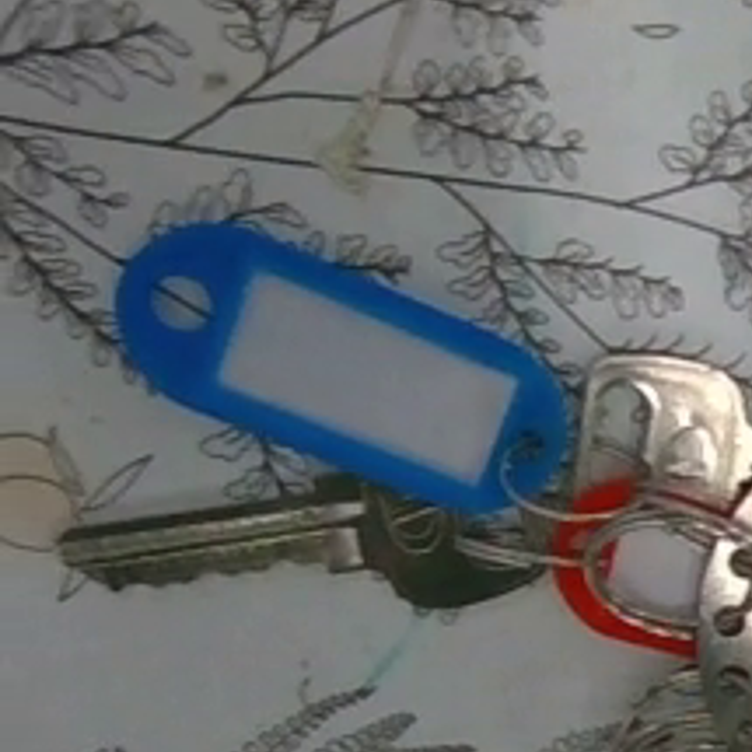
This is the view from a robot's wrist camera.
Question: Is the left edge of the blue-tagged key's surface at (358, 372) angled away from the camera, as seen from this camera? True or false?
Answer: True.

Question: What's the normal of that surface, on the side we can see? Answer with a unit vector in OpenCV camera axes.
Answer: (-0.13, -0.04, -0.99)

